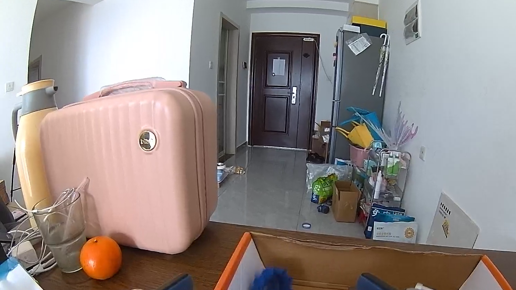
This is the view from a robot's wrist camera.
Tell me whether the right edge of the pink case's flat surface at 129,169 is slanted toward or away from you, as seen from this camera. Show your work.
Normal (right, down, forward): [-0.15, 0.20, -0.97]
Result: toward
